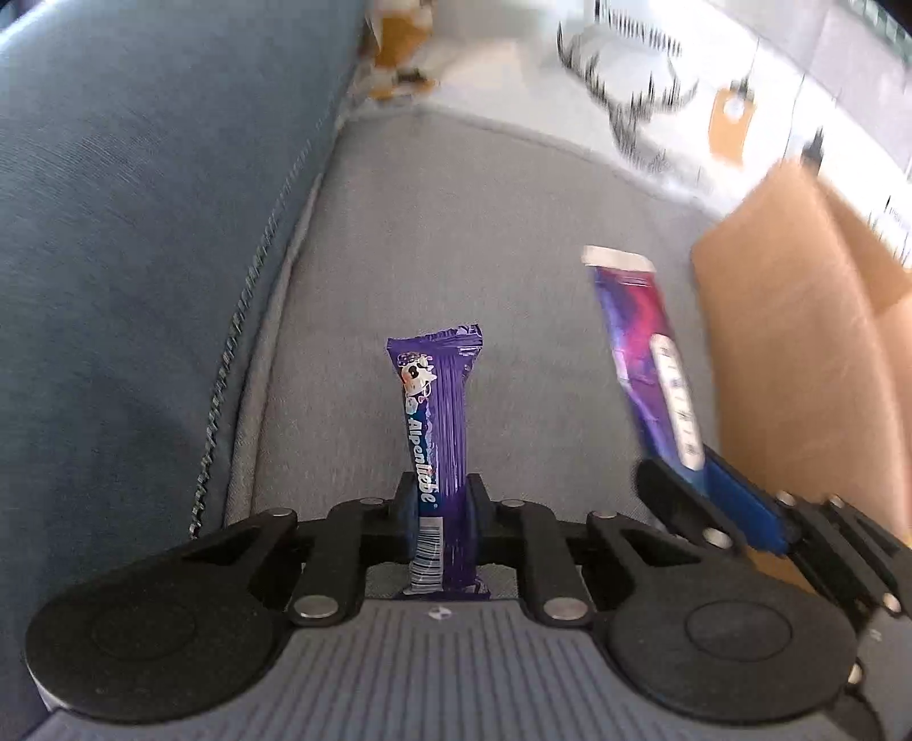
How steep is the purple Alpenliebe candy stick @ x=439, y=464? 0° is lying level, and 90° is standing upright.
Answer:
4°.
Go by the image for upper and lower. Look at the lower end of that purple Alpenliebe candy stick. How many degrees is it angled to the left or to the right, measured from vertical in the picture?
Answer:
3° right.
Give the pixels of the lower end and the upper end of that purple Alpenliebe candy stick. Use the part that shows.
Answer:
x=447, y=602 and x=431, y=326
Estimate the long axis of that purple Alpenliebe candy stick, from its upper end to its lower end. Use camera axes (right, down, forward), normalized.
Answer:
x=0.07, y=0.96, z=-0.28
